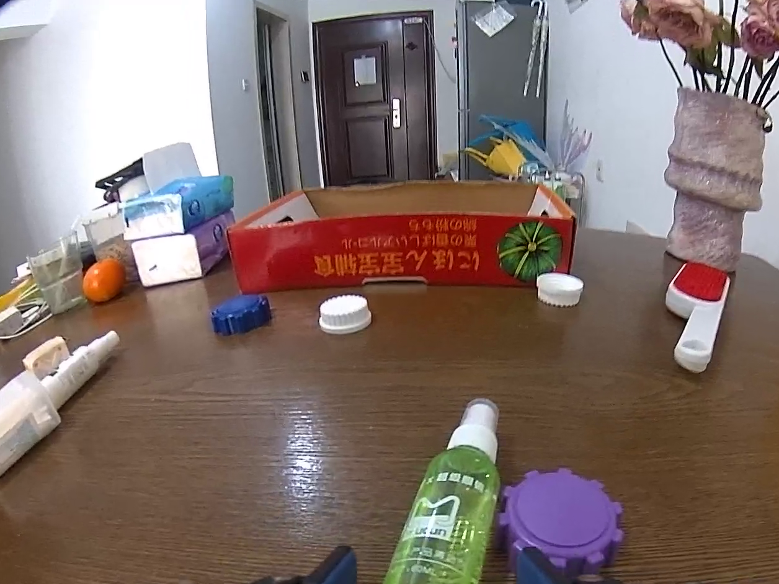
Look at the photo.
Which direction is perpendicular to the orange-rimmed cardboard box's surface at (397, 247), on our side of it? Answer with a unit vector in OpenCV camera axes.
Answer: [-0.15, 0.41, -0.90]
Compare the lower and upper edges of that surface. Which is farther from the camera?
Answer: Lower
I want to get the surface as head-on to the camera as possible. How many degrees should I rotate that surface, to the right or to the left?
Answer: Turn it 8 degrees right
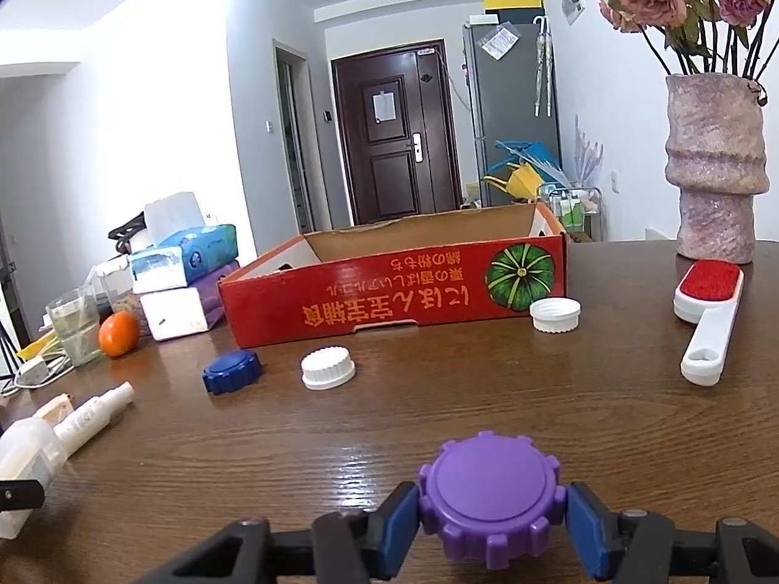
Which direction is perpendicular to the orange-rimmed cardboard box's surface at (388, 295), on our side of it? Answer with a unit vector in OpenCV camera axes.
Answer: [-0.19, 0.35, -0.92]
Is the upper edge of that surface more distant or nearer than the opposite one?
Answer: Nearer
